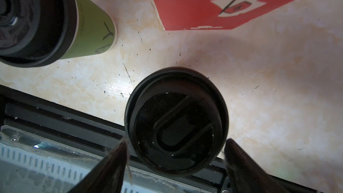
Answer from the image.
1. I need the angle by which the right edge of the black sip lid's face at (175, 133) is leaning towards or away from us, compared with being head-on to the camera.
towards by 6°
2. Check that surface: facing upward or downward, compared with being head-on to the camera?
down
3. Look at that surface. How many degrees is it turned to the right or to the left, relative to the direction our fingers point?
left by 5°
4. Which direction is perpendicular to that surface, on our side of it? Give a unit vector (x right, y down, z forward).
(-0.11, 0.30, -0.95)
